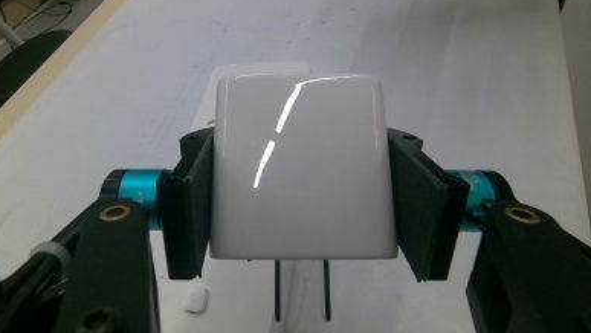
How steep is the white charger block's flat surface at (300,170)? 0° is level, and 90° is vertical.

25 degrees

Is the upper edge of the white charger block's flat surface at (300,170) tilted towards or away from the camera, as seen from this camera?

away

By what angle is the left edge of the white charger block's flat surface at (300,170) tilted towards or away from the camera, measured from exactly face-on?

towards by 4 degrees

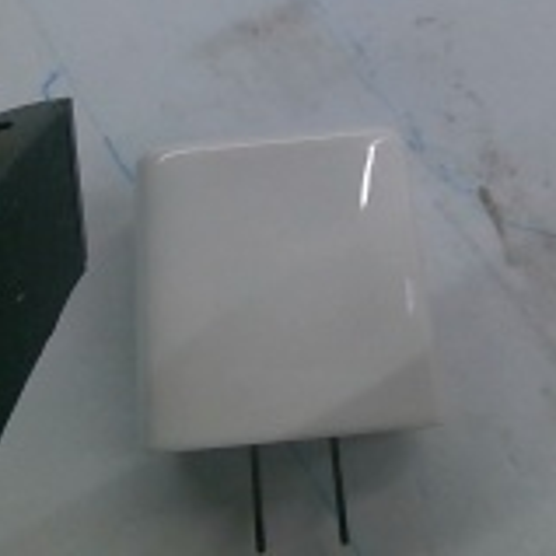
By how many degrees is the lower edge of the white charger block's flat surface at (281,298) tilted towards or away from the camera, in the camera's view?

towards by 9 degrees

